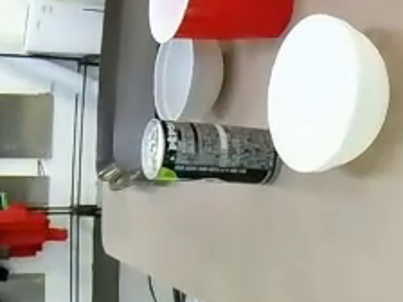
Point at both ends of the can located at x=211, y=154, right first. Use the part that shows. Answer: x=279, y=160 and x=142, y=148
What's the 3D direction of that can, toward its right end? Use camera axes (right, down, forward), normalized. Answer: x=0.92, y=0.09, z=0.39
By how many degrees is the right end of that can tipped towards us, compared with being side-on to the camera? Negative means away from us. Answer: -24
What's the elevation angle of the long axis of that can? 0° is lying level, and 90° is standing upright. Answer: 86°.
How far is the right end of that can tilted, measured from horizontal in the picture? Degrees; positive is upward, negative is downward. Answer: -5
